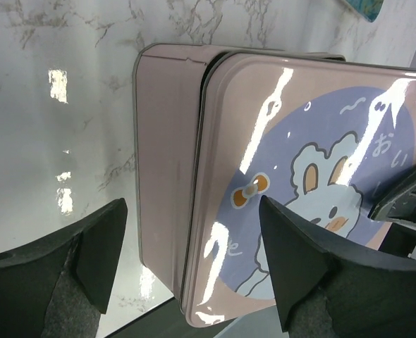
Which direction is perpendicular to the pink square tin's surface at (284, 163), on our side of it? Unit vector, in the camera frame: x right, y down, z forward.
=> (0.42, 0.43, -0.80)
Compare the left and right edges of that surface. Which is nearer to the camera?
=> left
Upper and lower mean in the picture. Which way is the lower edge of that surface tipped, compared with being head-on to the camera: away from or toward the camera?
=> away
